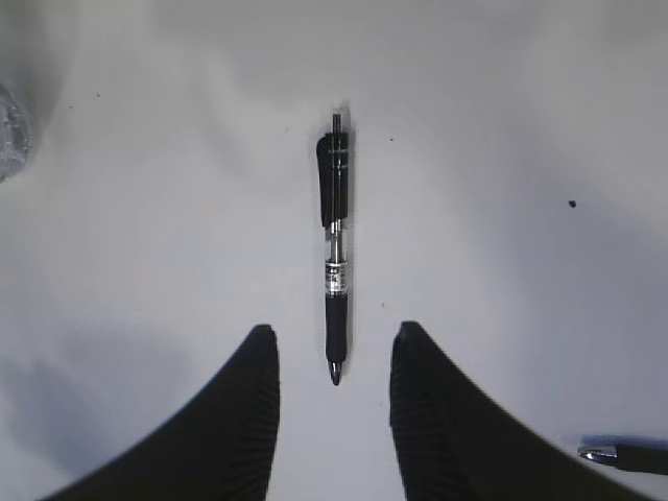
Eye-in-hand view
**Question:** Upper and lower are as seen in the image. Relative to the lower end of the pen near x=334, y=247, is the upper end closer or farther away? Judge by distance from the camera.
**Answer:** closer

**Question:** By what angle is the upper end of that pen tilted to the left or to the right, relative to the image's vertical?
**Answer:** 1 degree left

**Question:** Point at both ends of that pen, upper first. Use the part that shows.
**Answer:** x=332, y=113 and x=337, y=384

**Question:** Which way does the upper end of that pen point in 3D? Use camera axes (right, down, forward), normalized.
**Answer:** x=-0.02, y=-0.95, z=-0.30

